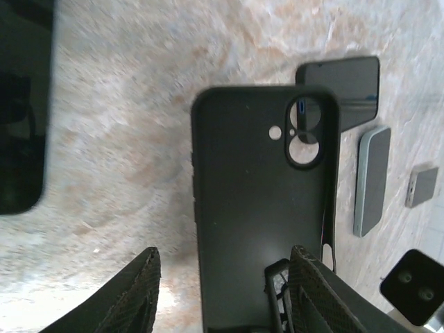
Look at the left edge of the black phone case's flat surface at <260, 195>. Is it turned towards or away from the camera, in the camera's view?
towards
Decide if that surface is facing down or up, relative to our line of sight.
down
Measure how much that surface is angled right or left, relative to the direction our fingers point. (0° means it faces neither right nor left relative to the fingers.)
9° right
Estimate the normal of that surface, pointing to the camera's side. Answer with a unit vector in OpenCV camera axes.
(0.14, 0.23, -0.96)
